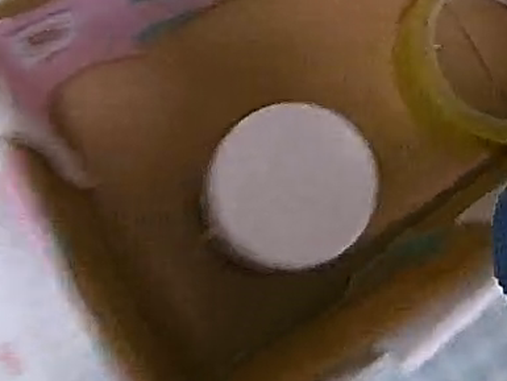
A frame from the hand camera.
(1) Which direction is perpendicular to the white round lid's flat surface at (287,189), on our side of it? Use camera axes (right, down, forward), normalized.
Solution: x=0.00, y=-0.06, z=-1.00
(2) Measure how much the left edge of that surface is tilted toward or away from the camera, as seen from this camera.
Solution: Toward the camera by 2°
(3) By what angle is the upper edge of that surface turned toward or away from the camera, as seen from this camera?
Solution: Away from the camera by 4°
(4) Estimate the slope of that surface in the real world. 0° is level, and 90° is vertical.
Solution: 11°
